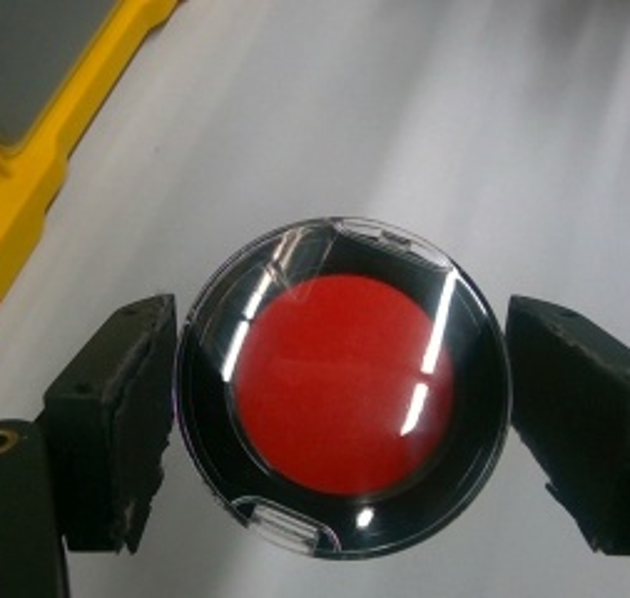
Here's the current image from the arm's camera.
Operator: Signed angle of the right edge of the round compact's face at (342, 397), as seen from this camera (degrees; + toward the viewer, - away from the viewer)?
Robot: -5
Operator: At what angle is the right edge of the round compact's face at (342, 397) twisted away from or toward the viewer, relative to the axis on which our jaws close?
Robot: 0°
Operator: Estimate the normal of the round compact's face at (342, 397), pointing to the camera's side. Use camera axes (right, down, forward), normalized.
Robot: (0.04, -0.24, -0.97)
